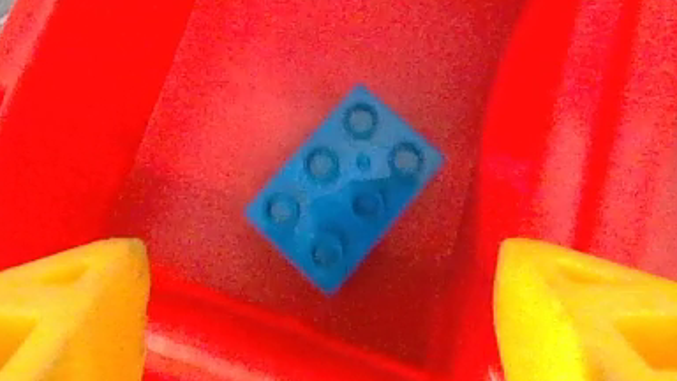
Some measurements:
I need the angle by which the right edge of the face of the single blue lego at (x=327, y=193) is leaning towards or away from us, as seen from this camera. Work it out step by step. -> Normal (right, down, forward): (-0.06, 0.00, -1.00)
Result: Towards us by 5°.
